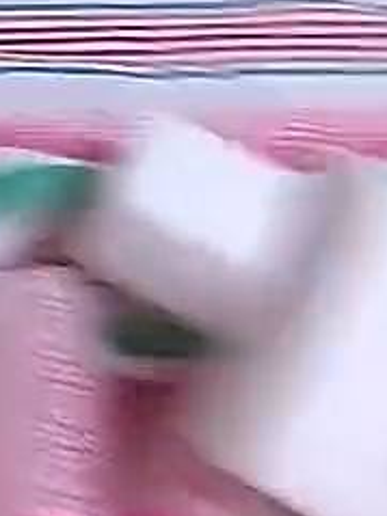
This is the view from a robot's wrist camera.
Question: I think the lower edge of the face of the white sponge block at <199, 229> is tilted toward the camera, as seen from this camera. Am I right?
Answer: yes

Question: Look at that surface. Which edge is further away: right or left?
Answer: right

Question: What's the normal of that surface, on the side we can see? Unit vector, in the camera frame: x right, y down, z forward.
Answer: [0.33, -0.55, -0.77]

